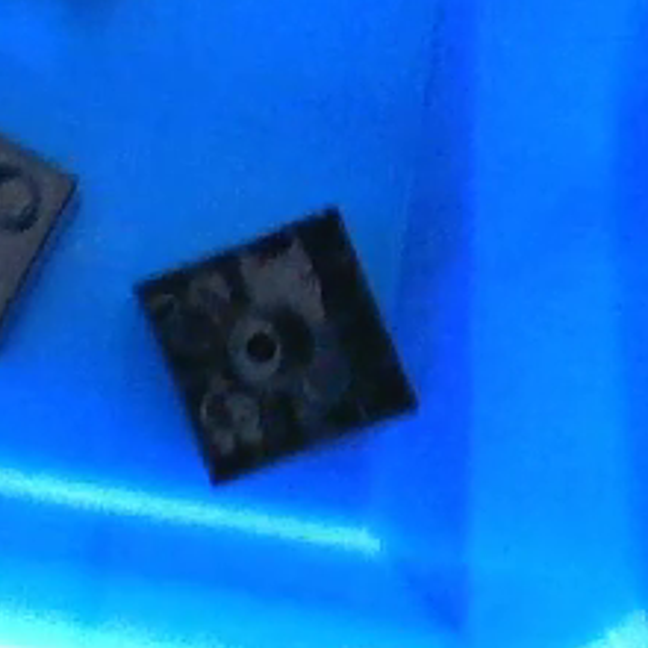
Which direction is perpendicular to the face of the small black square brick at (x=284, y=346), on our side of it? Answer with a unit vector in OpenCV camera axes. (0.14, -0.05, -0.99)
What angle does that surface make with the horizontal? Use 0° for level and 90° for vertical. 2°
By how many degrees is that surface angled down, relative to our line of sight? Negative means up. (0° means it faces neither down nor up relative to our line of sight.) -2
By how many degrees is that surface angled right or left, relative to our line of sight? Right by 6°
